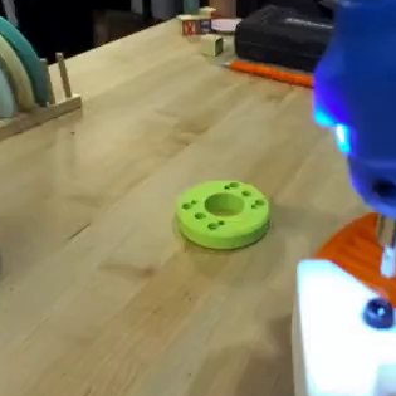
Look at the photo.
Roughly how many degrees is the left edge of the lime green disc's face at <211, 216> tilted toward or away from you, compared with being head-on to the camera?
0 degrees

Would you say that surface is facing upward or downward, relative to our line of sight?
Up

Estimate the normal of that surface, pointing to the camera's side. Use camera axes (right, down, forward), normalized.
x=-0.02, y=-0.80, z=-0.60

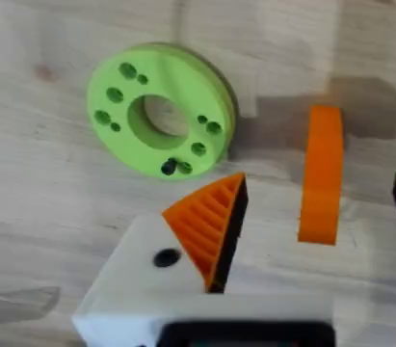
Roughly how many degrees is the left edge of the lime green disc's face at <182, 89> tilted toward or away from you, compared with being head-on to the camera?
Away by 21 degrees

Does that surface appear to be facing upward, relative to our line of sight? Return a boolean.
False

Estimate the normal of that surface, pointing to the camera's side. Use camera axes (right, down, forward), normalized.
x=-0.29, y=0.53, z=-0.80

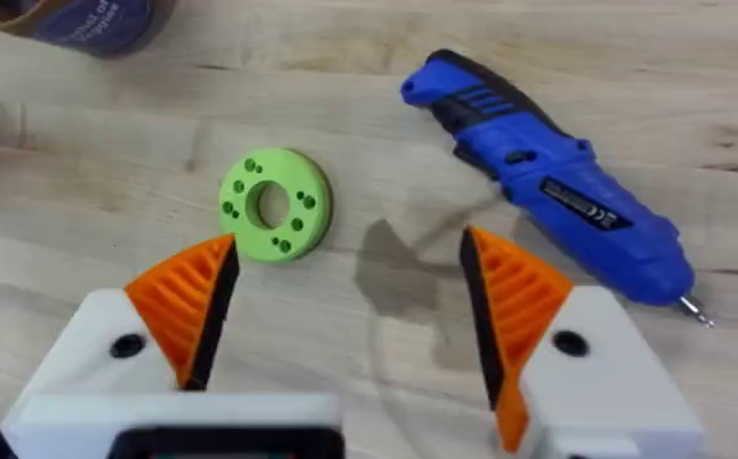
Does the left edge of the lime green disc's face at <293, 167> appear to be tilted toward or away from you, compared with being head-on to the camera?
Away

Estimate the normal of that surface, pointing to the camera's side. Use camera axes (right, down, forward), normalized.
x=-0.26, y=0.01, z=-0.96

